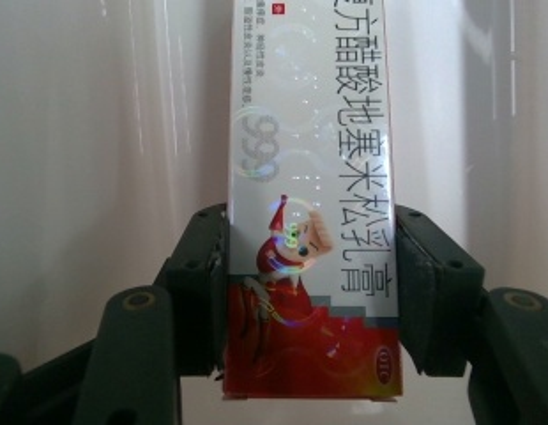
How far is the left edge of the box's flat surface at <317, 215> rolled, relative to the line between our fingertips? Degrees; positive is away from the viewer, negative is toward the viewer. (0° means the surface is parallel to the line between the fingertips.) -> 2
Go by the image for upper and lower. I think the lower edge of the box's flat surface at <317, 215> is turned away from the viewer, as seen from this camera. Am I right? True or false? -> false
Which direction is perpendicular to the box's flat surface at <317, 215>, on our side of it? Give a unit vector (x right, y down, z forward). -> (-0.02, -0.20, -0.98)
